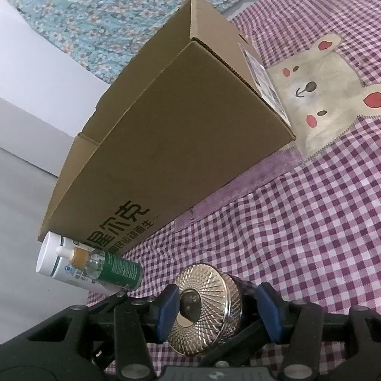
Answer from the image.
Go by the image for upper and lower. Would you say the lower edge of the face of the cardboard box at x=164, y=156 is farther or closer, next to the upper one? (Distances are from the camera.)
Farther.
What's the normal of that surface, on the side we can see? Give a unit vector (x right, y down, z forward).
(0.05, 0.77, -0.64)
